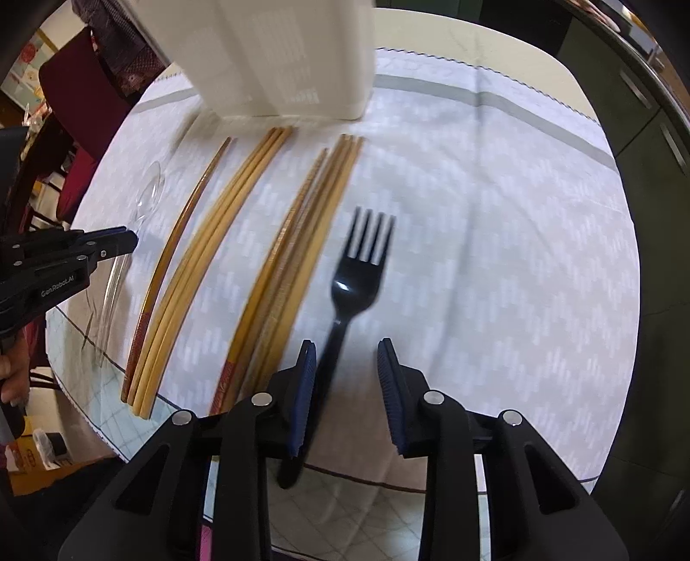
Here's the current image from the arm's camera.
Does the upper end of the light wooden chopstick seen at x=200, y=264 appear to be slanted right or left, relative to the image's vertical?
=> right
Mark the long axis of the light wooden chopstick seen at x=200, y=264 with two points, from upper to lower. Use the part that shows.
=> x=291, y=127 and x=143, y=417
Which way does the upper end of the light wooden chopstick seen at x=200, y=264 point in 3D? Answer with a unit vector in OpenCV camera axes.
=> (0.46, -0.88, 0.13)
